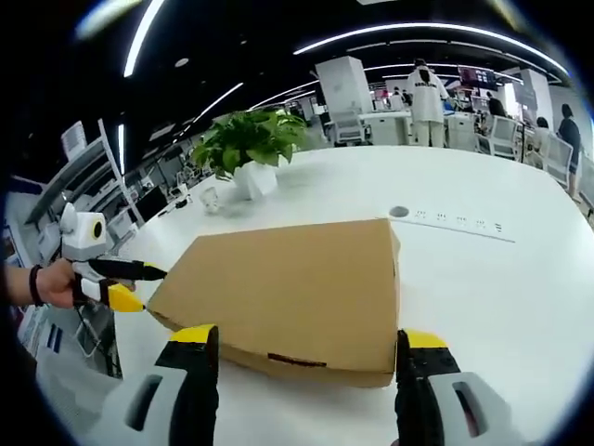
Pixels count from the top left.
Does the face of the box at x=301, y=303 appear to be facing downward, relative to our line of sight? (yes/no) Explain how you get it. Normal (right, down, forward): (-0.31, -0.81, -0.50)
Result: no
